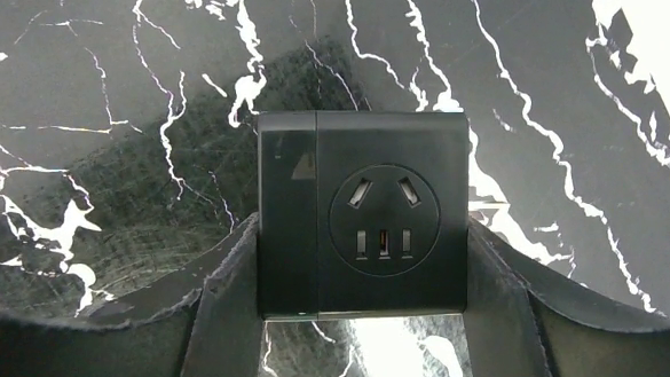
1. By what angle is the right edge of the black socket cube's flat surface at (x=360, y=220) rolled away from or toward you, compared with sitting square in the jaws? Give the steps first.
Normal (right, down, forward): x=0.00, y=0.04, z=-1.00
Line between the fingertips: x=1.00, y=-0.01, z=-0.08
Result: 5 degrees away.
